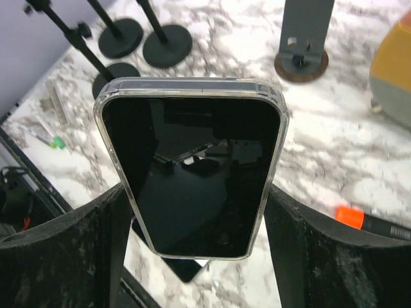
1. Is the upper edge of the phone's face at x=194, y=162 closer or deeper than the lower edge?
Closer
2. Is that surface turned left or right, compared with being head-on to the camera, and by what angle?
7 degrees left
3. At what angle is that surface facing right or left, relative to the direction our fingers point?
3 degrees left
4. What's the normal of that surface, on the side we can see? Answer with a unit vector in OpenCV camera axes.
[-0.05, 0.71, -0.70]
